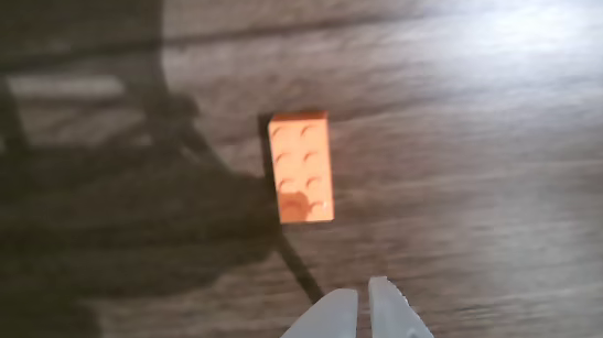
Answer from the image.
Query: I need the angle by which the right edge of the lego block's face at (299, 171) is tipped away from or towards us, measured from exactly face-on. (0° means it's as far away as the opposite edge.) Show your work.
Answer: Normal (right, down, forward): x=-0.03, y=0.32, z=-0.95
Result: 2 degrees towards.
